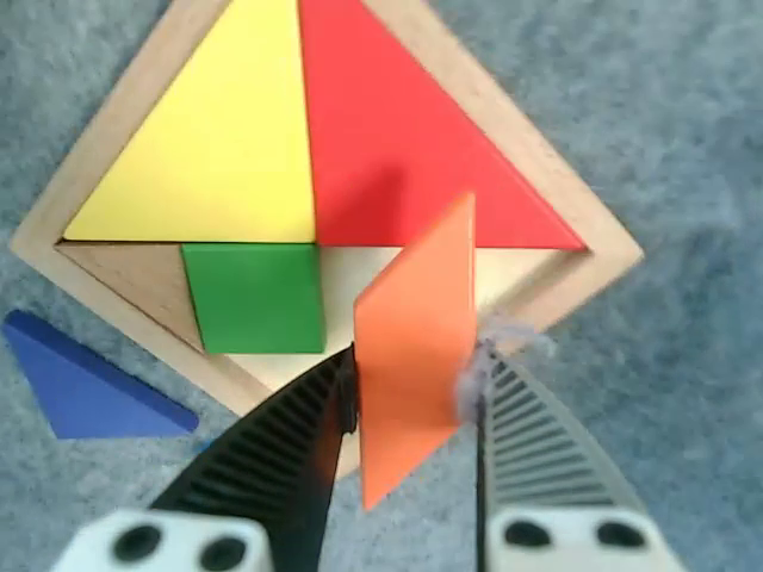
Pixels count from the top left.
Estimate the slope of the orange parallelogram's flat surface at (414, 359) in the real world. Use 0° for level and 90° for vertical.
7 deg
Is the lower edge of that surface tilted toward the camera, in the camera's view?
no
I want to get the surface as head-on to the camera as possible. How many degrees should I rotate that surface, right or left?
turn it 5 deg right
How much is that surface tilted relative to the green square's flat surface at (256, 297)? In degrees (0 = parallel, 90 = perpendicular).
7 deg
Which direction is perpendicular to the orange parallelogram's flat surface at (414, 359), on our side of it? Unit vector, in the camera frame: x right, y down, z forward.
[-0.12, 0.35, -0.93]
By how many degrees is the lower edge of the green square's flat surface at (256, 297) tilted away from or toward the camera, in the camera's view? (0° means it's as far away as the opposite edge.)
28 deg away from the camera
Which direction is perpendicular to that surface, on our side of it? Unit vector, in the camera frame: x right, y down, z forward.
[-0.06, 0.44, -0.90]
